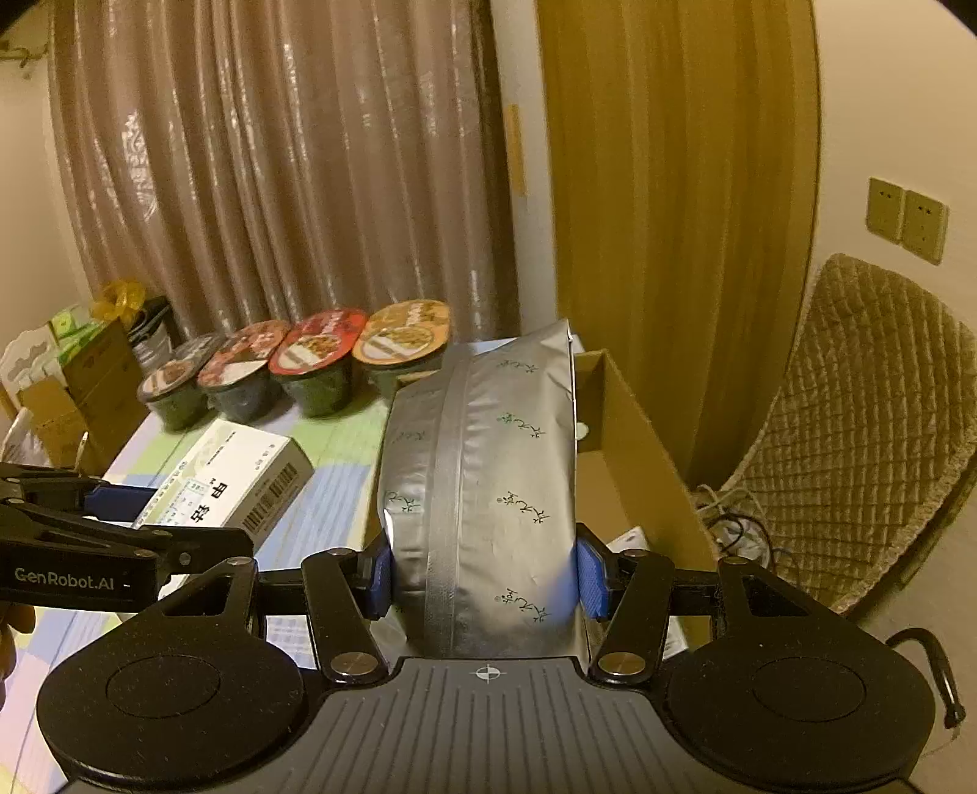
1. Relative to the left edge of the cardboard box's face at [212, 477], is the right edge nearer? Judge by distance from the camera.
Yes
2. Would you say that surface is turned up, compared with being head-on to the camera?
Yes
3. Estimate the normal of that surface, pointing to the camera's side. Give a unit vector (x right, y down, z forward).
(-0.21, -0.74, -0.64)
